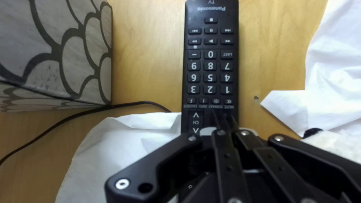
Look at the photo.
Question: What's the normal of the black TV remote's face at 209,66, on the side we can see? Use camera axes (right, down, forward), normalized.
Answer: (-0.13, -0.12, -0.98)

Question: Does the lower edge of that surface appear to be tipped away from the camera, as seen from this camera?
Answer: no

